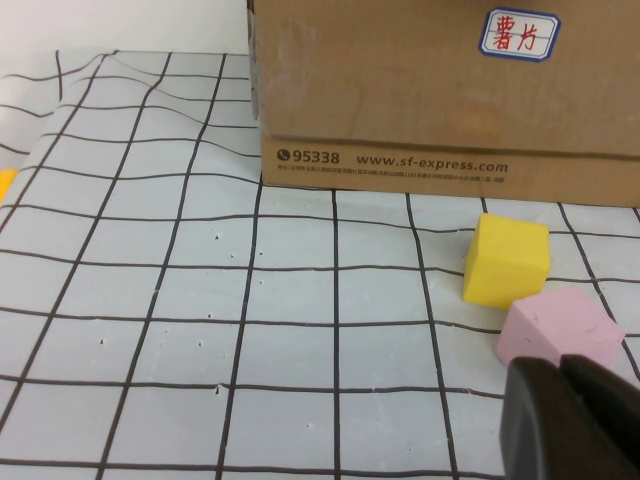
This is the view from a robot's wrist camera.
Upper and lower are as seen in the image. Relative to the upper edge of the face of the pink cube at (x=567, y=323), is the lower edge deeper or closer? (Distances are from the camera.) Closer
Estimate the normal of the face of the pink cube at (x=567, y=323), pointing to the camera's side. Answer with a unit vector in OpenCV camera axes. x=0.05, y=-0.75, z=-0.66
